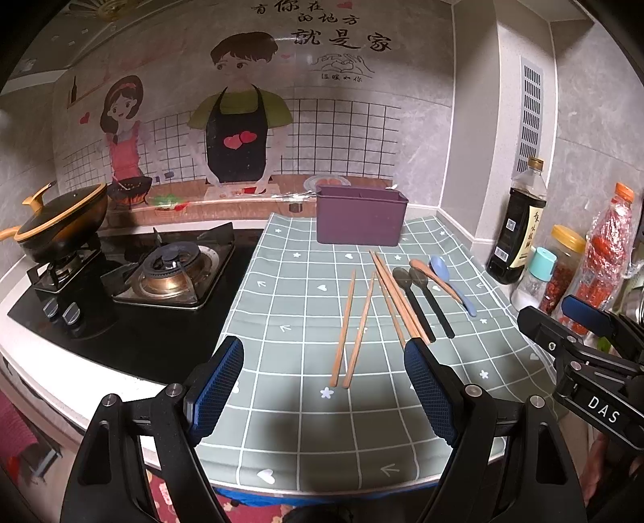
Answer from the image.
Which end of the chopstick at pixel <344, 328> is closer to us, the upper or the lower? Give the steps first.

Ends: upper <354, 269>; lower <332, 387>
Axis, lower to upper (right, down, forward): [0.20, -0.50, 0.84]
Result: The lower end

